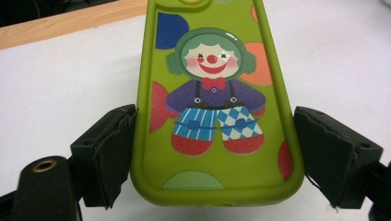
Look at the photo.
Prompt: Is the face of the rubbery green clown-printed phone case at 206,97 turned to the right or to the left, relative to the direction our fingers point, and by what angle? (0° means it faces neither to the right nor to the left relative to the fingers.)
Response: Right by 2°.

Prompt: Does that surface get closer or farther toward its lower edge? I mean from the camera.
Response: Closer.

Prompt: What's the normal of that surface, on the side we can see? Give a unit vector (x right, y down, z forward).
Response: [0.02, -0.41, -0.91]

